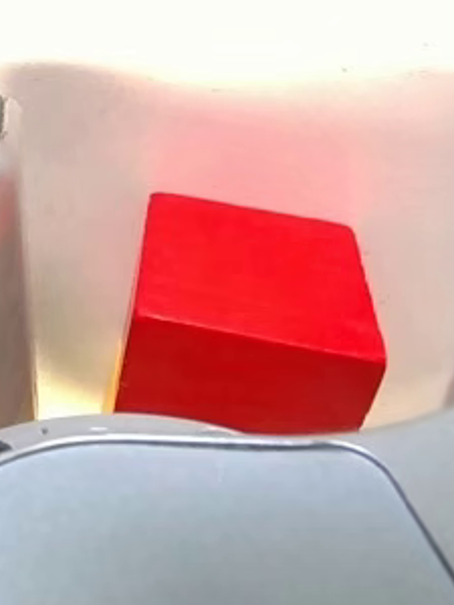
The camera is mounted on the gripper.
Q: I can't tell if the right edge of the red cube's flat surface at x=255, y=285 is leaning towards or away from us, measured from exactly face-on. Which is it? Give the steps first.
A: Normal (right, down, forward): [0.23, -0.76, -0.61]
Result: Away
